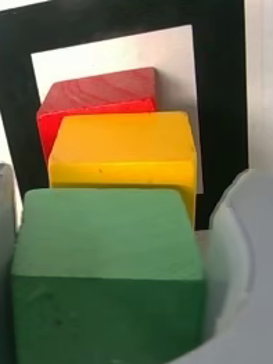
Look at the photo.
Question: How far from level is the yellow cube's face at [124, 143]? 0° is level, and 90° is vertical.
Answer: 88 degrees

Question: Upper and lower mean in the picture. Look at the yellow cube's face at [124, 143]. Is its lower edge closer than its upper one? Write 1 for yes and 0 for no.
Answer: 1

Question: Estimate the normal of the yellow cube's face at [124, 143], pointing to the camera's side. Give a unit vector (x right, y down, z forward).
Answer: x=-0.02, y=-0.88, z=-0.47

